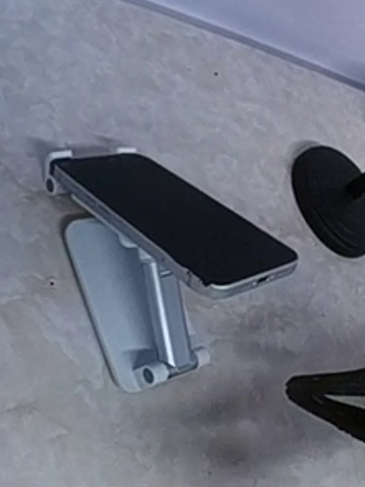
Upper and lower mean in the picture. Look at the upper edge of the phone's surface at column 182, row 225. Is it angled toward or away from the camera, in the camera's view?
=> away
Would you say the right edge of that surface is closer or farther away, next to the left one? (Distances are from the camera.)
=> farther away
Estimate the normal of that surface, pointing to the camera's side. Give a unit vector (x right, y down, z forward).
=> x=0.23, y=-0.86, z=-0.47
